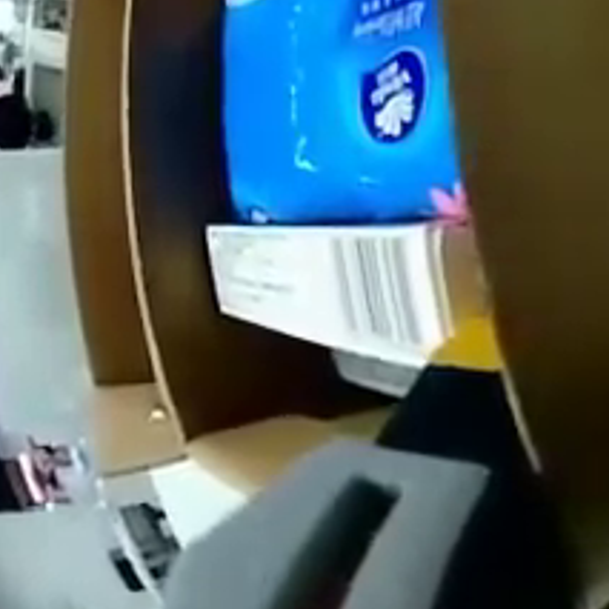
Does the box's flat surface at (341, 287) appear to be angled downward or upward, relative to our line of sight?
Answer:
down
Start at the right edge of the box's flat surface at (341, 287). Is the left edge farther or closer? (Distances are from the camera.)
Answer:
farther
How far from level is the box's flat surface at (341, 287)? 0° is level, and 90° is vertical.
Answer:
3°
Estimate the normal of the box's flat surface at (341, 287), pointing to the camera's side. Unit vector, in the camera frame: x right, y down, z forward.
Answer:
(-0.85, 0.22, -0.47)
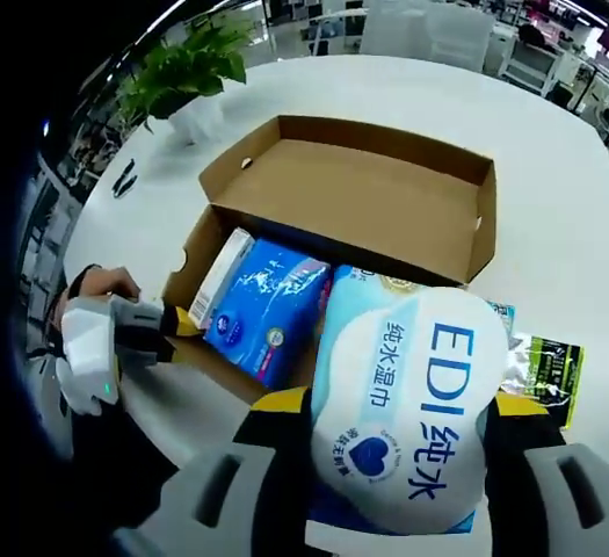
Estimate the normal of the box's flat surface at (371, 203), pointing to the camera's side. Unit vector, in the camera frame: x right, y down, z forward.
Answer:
(-0.21, -0.51, -0.84)
